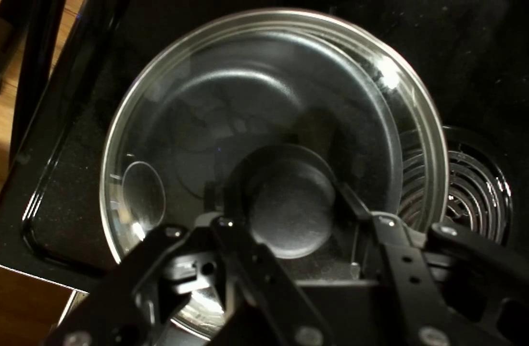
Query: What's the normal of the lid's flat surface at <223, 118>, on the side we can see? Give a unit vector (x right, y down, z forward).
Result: (0.19, 0.19, -0.96)
